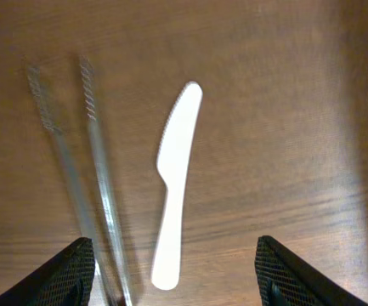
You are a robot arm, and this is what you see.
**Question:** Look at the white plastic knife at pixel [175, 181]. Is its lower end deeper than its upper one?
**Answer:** Yes

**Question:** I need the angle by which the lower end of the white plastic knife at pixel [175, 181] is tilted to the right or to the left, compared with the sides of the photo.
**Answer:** To the left by 6°

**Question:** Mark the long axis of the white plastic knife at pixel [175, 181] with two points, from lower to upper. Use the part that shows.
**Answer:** [164, 289] and [185, 80]

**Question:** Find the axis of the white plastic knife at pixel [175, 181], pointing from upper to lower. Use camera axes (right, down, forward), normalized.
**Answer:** x=-0.10, y=0.97, z=0.22

